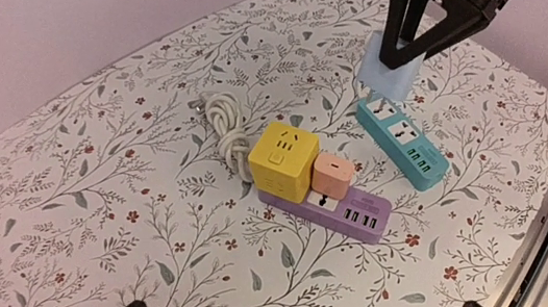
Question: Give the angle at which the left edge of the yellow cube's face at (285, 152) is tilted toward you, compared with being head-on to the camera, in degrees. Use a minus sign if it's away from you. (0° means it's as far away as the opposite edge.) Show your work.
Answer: Normal (right, down, forward): (-0.11, -0.57, -0.81)
Result: -6

